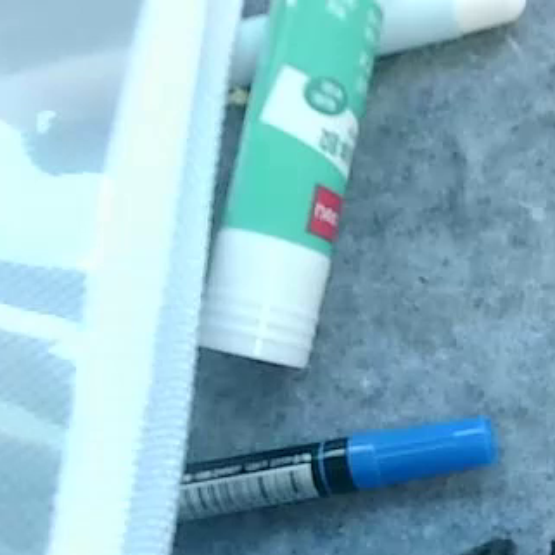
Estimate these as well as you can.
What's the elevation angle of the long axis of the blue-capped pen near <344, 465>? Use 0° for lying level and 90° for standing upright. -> 2°.
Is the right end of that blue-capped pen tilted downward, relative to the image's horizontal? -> No.
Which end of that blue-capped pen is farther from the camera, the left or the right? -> The left end.
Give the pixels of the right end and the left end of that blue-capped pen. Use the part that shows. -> <495, 438> and <175, 495>
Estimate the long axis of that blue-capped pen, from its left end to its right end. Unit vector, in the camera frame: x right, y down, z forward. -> [0.91, -0.21, -0.36]
